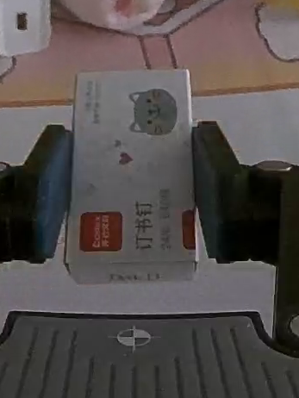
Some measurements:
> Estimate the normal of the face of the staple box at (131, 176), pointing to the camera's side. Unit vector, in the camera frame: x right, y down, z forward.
(0.01, -0.34, -0.94)
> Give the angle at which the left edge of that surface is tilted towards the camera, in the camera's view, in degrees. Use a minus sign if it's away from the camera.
-1
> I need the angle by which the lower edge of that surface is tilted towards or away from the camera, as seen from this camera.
22 degrees towards
